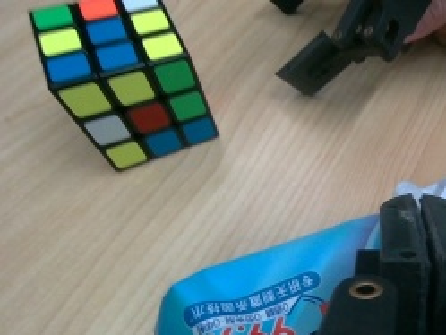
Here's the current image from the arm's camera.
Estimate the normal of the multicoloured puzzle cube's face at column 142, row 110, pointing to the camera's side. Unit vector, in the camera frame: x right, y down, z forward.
x=0.30, y=0.69, z=-0.65
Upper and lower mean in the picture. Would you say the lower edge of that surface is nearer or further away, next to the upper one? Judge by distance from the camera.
Further away
